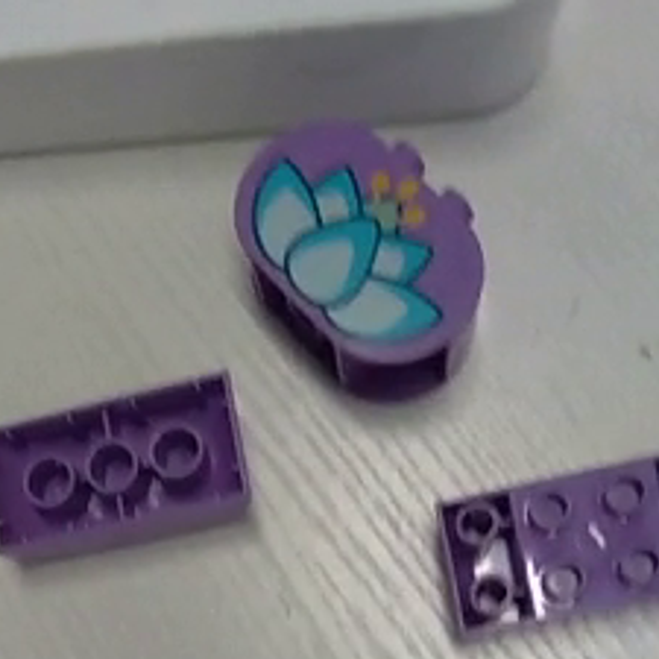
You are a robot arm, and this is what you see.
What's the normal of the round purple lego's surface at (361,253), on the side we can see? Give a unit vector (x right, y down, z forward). [-0.08, -0.36, -0.93]
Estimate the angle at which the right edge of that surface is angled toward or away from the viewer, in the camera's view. 4 degrees toward the viewer
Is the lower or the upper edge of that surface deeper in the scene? the upper edge
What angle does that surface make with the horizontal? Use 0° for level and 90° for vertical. 0 degrees
